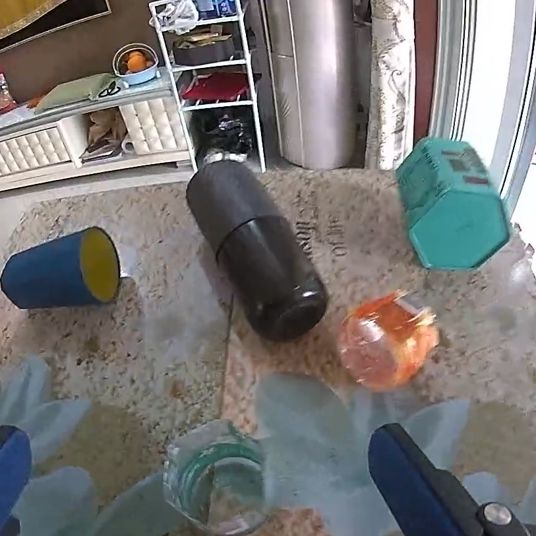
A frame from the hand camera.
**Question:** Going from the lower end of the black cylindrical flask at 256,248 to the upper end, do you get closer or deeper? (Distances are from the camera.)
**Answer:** Deeper.

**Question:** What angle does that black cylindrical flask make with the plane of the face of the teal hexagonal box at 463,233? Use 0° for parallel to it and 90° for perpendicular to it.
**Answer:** 61°.

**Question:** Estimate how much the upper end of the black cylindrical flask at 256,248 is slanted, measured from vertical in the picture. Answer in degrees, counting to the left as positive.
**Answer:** 29

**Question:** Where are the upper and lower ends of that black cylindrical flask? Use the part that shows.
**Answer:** 205,162 and 303,336

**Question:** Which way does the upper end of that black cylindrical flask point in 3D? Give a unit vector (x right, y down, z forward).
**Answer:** x=-0.42, y=-0.76, z=0.51

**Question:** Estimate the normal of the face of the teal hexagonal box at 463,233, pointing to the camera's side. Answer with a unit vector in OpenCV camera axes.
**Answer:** x=-0.07, y=0.75, z=-0.66

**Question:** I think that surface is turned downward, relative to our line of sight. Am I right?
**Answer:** Yes.

